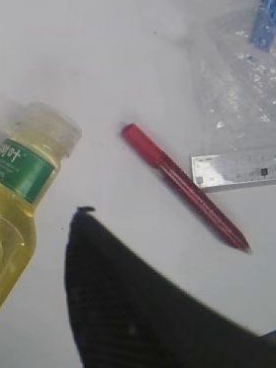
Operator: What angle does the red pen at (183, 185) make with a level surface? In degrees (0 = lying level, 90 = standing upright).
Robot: 0°
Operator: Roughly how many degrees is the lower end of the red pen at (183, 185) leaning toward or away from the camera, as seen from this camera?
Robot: 28° away from the camera
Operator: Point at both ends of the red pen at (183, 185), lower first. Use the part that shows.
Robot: (248, 252) and (126, 126)
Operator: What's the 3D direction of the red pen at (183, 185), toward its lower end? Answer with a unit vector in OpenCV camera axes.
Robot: x=0.62, y=0.67, z=0.40
